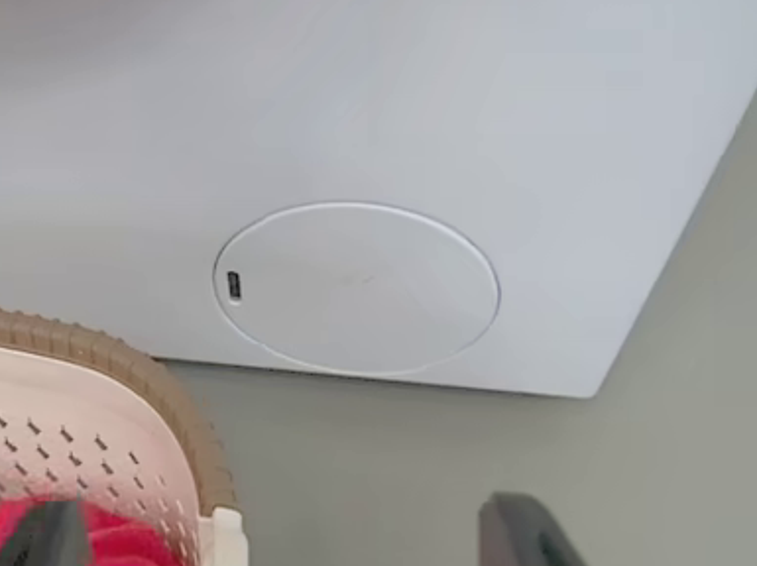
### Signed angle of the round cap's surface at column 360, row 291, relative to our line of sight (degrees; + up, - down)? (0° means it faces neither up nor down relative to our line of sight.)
-54

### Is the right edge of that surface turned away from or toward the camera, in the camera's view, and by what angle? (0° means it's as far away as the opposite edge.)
Toward by 6°.

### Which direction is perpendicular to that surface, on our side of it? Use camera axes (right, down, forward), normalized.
x=-0.05, y=0.80, z=-0.60

